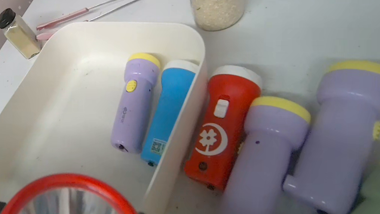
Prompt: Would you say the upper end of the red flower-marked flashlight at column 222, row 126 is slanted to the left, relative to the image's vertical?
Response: no

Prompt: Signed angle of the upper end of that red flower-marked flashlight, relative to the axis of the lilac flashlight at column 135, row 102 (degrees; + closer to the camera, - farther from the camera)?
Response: 4

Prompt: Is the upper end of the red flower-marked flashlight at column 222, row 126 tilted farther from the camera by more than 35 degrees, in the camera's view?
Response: no

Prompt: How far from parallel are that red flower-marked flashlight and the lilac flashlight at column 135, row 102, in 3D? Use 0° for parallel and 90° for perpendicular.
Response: 12 degrees

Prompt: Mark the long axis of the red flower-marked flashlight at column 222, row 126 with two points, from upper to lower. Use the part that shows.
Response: column 239, row 66 and column 205, row 185

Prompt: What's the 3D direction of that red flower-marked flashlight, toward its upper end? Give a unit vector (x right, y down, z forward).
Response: x=0.30, y=-0.90, z=0.32

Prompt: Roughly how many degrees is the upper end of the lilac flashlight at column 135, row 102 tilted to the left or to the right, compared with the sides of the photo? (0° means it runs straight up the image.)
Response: right by 11 degrees

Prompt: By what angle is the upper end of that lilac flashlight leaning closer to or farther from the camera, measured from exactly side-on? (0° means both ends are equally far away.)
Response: farther by 24 degrees

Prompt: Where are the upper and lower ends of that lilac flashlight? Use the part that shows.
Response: column 145, row 53 and column 125, row 151

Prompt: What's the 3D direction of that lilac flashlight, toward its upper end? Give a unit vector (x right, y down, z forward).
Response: x=0.12, y=-0.91, z=0.41

